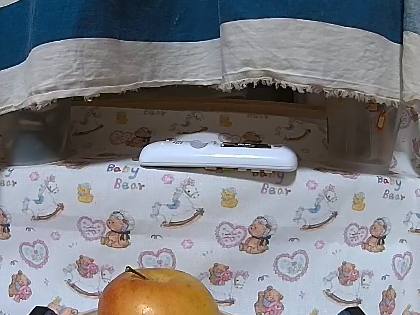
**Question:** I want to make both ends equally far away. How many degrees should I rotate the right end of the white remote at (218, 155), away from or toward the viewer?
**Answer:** turn it away from the viewer by 6°

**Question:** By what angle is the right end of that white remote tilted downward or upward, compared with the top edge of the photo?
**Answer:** down by 3°

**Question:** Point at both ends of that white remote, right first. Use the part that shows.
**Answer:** (297, 160) and (139, 153)

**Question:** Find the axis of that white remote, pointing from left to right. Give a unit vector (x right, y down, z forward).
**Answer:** [0.99, 0.04, -0.13]

